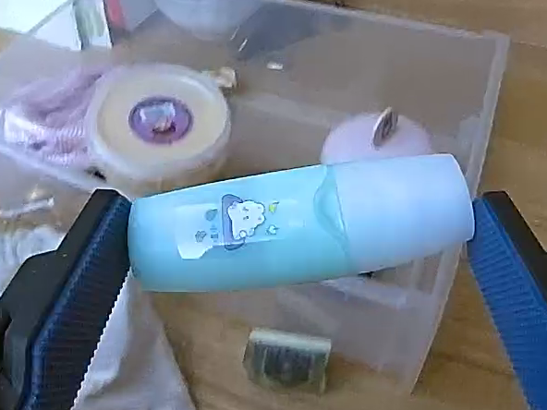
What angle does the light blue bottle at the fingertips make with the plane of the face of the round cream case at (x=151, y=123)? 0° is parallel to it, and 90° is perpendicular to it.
10 degrees
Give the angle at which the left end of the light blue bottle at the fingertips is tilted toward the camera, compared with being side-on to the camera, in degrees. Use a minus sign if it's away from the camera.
5
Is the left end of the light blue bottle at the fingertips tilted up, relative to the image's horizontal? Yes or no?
no
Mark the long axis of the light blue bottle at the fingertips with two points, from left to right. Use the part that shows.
(x=128, y=254) and (x=471, y=193)
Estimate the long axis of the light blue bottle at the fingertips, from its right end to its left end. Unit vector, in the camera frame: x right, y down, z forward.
[-0.99, 0.17, -0.04]
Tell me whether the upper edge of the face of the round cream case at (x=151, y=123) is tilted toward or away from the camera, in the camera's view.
away
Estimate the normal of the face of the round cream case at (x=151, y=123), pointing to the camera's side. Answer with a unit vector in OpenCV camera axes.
[0.12, -0.53, -0.84]
